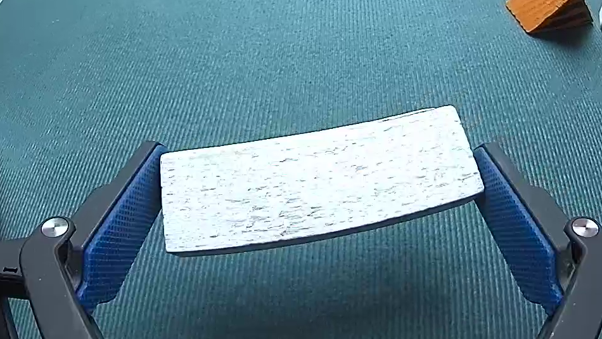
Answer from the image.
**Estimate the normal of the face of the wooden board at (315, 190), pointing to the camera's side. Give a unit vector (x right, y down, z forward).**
[-0.05, -0.38, -0.92]

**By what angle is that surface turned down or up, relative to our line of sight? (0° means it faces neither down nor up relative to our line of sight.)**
up by 19°

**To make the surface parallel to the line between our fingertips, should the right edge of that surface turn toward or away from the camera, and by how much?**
turn it away from the camera by 2°

